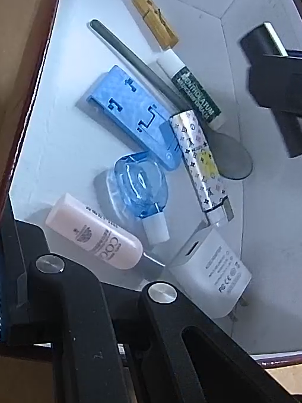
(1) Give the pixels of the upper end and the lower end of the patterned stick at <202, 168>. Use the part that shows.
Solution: <179, 112> and <221, 224>
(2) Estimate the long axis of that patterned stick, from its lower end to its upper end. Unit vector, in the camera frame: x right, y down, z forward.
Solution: [-0.36, -0.93, -0.02]
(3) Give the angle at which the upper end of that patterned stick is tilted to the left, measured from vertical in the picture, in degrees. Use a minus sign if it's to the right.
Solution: 21
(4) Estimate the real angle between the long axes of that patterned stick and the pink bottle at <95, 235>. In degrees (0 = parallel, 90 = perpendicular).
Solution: 40 degrees
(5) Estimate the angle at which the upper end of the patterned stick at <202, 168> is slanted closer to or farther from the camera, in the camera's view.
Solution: 0 degrees
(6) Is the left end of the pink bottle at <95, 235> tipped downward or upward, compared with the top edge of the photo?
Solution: upward
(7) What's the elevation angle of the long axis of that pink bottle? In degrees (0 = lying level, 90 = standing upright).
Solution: 1 degree
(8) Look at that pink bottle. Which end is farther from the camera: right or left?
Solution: the right end
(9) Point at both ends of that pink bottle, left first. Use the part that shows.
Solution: <52, 207> and <139, 262>
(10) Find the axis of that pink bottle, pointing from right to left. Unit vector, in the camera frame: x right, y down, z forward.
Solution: [-0.78, -0.51, -0.36]
